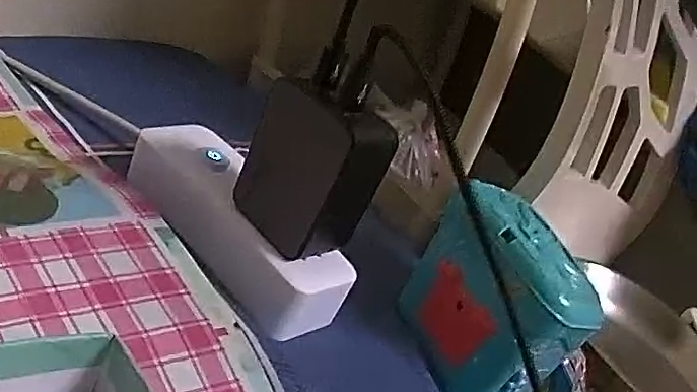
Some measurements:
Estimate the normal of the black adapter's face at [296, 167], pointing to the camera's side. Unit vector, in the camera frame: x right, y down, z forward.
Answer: x=-0.52, y=0.12, z=-0.85
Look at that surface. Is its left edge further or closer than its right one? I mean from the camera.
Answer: Further
